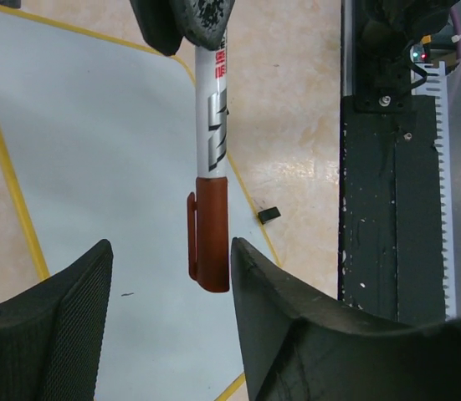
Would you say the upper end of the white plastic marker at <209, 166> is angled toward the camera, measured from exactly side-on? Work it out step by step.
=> Ends: upper <212, 34>; lower <206, 291>
Axis, lower to upper (right, down, forward): x=0.04, y=-0.97, z=-0.22
Result: yes
